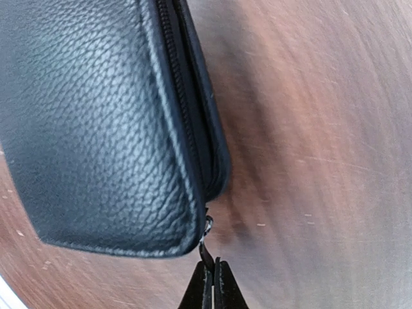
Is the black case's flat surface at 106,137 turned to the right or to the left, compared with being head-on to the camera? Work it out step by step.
Normal (right, down, forward): [-0.19, 0.22, -0.96]
Result: to the left
